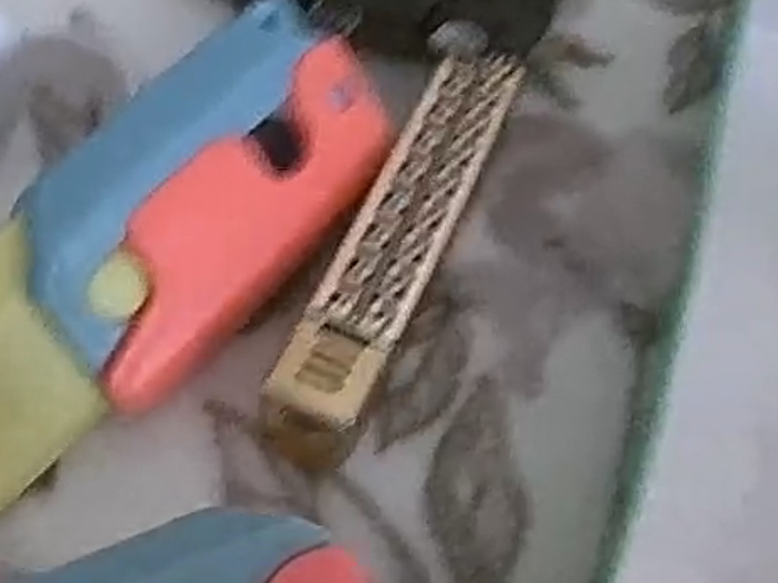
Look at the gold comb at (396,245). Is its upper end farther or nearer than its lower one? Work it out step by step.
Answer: Ends: upper (498,47); lower (287,441)
Axis, lower to upper (right, down, forward): [0.42, -0.77, 0.47]
Result: farther
